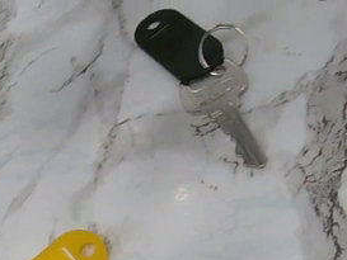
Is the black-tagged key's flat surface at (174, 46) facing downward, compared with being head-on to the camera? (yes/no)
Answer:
No.
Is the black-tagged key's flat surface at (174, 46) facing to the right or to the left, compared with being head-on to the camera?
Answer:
To the left.
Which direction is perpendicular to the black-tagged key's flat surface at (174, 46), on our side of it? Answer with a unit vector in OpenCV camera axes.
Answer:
[-0.33, -0.62, -0.72]
